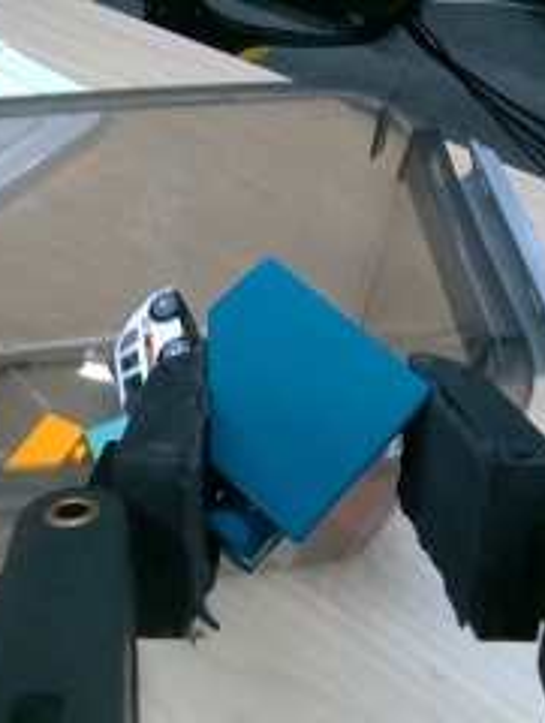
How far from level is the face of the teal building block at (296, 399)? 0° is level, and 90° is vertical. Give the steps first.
Normal (right, down, forward): [-0.11, -0.29, -0.95]
Up: [0.02, -0.58, -0.82]
Result: 20°
